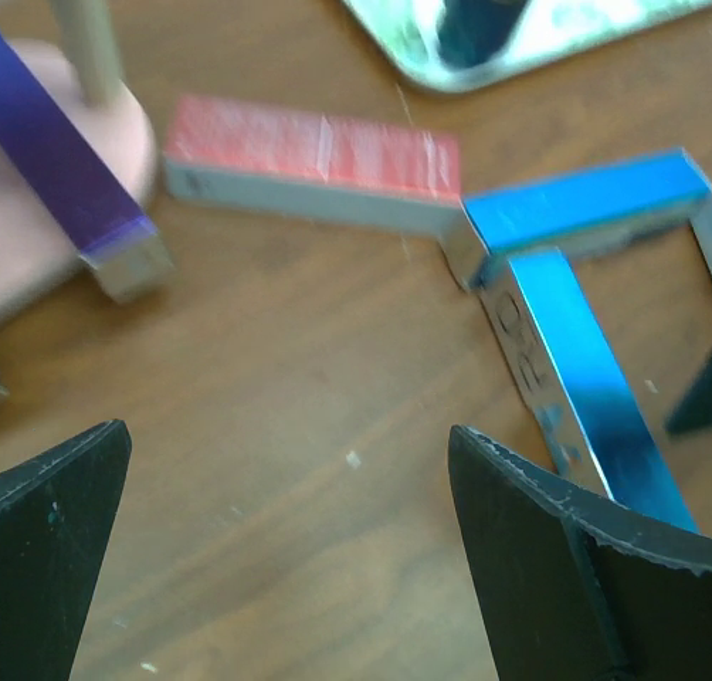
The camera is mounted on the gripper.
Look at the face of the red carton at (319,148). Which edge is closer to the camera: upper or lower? The lower edge
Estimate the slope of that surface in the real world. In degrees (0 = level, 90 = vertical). 1°
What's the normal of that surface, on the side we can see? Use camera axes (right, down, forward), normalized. (0.18, -0.38, -0.91)
